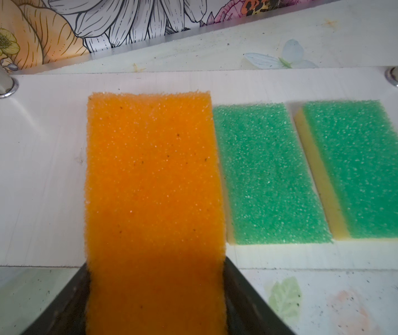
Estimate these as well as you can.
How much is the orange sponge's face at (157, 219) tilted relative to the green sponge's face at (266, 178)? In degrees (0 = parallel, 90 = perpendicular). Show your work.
Normal (right, down, forward): x=0.27, y=-0.23, z=-0.94
Other normal: x=0.16, y=-0.39, z=-0.91
Result: 12 deg

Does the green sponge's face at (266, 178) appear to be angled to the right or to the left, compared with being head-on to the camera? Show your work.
Normal (right, down, forward): x=0.16, y=-0.39, z=-0.91
Result: right

